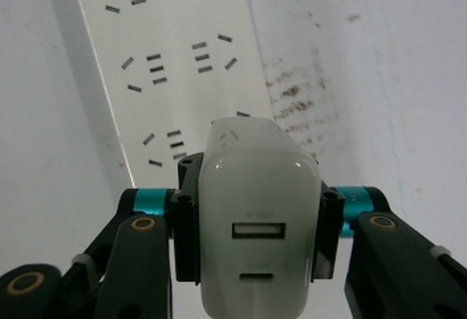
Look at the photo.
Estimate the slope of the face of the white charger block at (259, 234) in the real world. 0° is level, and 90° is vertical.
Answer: 8°.
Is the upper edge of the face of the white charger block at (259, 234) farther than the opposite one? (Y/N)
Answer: N
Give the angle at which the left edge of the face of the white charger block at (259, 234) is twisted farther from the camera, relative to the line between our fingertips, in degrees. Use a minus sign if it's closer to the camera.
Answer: 1
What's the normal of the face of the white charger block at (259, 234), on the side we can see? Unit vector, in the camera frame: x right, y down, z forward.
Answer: [0.06, 0.27, -0.96]
